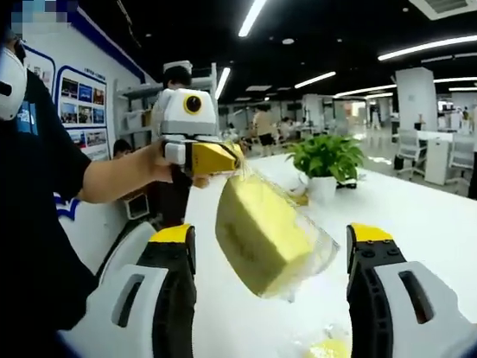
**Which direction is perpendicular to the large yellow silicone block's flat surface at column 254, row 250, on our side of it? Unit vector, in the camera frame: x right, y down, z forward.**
x=-0.85, y=0.01, z=-0.53

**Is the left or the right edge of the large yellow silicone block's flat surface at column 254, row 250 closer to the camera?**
Right.

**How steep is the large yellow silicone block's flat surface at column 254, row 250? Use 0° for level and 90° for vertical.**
75°.

